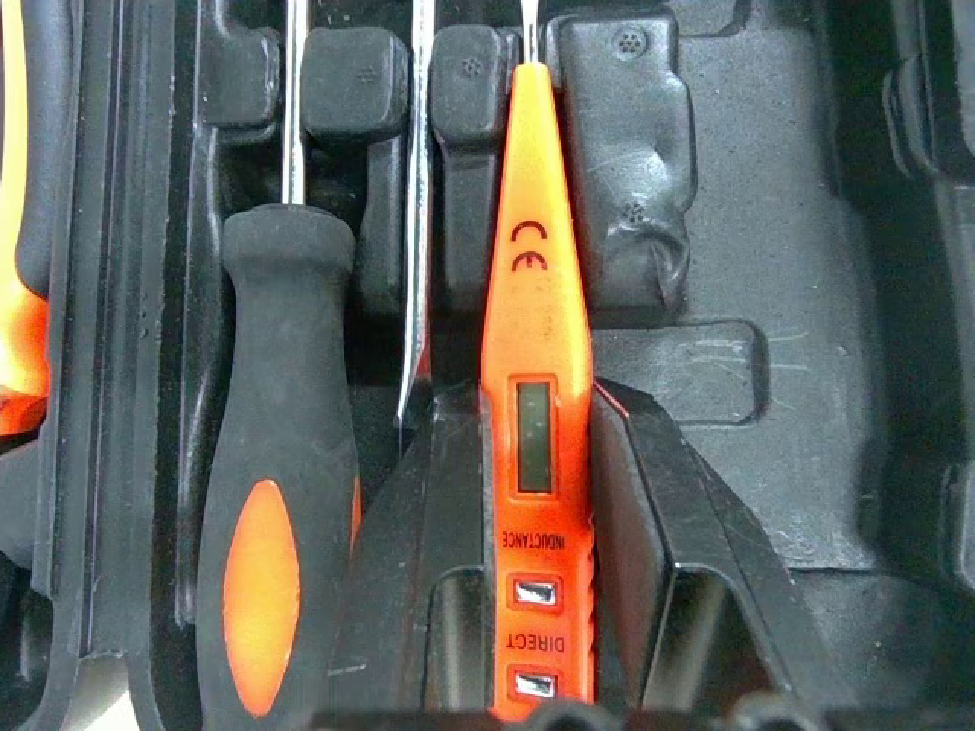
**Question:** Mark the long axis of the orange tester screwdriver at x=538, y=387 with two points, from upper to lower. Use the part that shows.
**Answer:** x=531, y=65 and x=545, y=720

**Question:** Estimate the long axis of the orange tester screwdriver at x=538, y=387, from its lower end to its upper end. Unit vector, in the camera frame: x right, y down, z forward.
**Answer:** (-0.01, -0.99, 0.11)

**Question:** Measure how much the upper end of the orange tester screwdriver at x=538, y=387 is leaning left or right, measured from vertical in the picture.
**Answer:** 1° left

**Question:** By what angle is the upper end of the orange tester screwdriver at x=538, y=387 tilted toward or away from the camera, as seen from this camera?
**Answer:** 5° away

